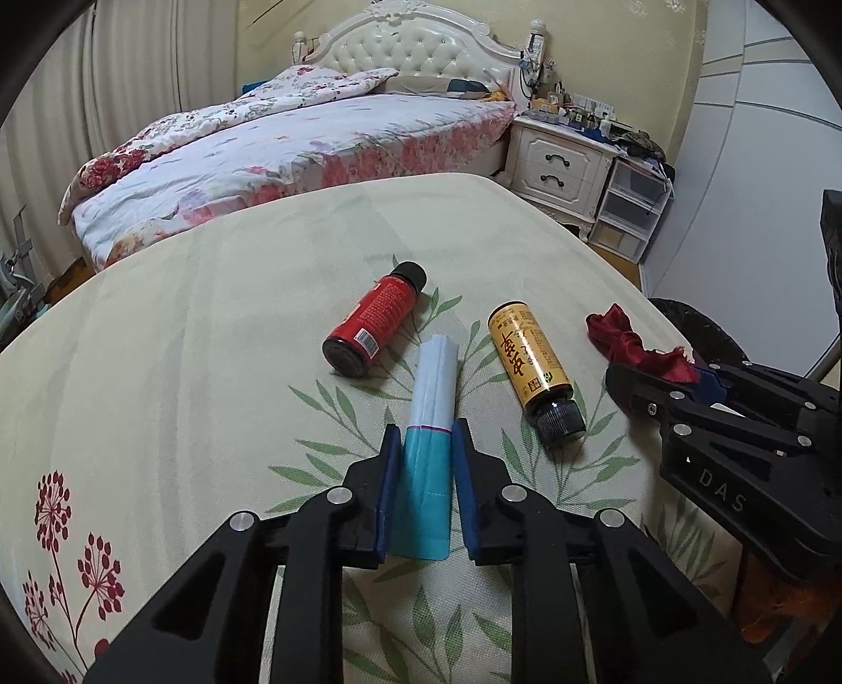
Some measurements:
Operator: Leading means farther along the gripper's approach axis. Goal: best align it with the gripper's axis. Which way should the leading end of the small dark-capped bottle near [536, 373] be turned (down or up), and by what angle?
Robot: turn it 40 deg down
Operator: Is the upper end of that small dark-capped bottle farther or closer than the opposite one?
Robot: farther
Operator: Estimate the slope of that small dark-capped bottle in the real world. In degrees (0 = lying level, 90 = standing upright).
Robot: 4 deg
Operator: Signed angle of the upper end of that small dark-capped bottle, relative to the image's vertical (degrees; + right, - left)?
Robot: -24
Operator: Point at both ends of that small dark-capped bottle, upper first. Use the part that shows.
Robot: [504, 304] and [564, 443]
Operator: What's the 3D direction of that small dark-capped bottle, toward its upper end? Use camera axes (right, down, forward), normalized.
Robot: (-0.21, -0.79, 0.58)
